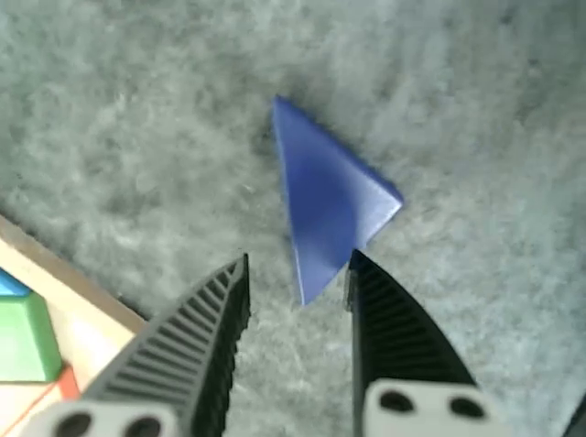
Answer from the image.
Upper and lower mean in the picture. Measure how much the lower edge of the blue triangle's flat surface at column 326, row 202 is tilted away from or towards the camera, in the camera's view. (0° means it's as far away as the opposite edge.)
19° away from the camera
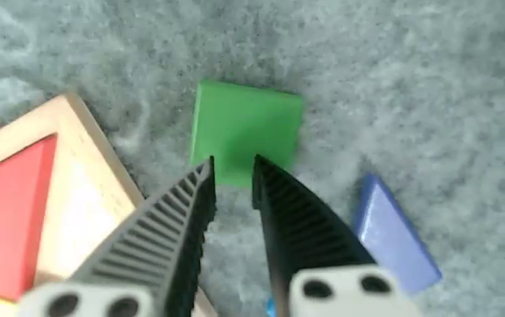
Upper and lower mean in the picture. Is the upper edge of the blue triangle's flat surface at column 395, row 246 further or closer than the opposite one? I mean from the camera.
closer
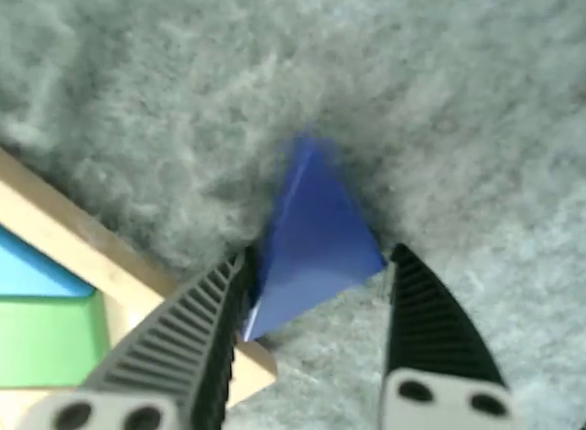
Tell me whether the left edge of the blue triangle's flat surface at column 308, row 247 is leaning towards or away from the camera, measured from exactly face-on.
towards the camera
